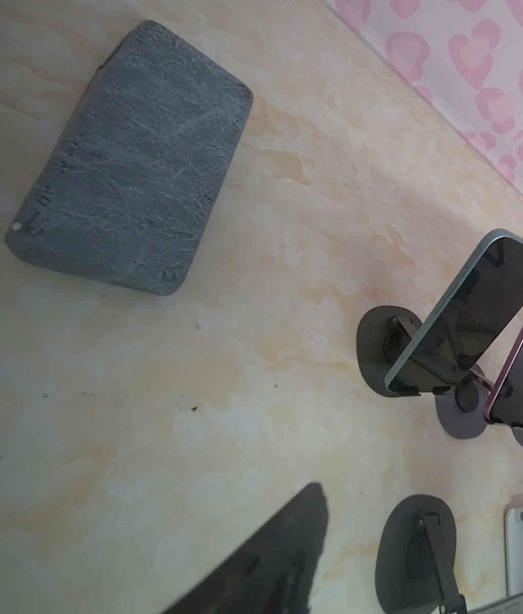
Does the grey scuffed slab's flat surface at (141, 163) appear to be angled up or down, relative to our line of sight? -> up
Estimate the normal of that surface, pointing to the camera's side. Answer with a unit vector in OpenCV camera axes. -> [0.36, -0.24, -0.90]
